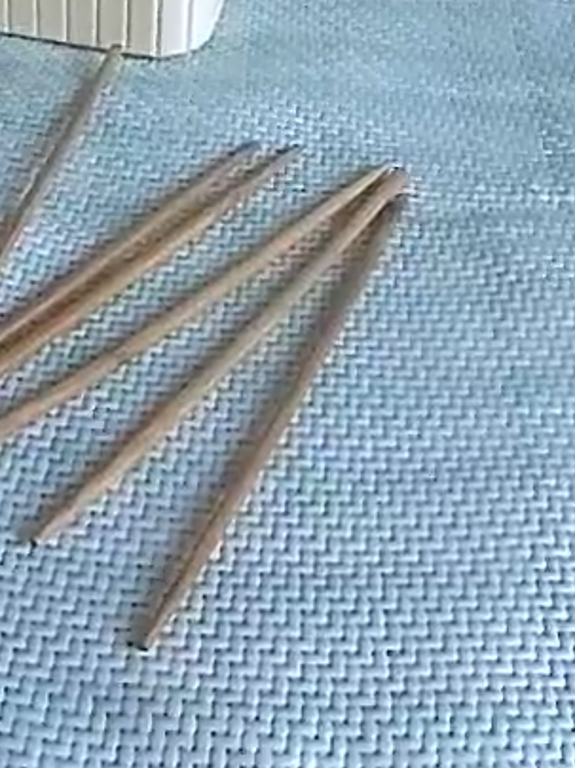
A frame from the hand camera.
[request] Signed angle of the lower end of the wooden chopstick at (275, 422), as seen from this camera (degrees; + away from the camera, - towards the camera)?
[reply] -41
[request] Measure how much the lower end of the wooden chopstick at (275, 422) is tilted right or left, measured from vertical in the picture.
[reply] 29 degrees left.
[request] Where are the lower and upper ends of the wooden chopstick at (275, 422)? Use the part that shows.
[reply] (140, 649) and (401, 187)
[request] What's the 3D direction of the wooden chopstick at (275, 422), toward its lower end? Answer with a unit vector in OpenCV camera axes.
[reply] x=-0.36, y=0.67, z=-0.65
